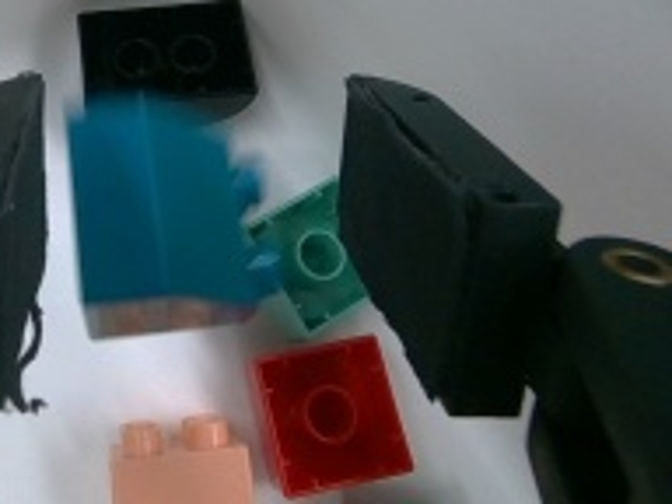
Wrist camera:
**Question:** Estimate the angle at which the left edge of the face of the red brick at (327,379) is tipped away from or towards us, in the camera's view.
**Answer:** 10° towards

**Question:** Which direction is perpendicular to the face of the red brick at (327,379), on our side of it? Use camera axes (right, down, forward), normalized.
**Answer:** [0.19, -0.11, -0.98]

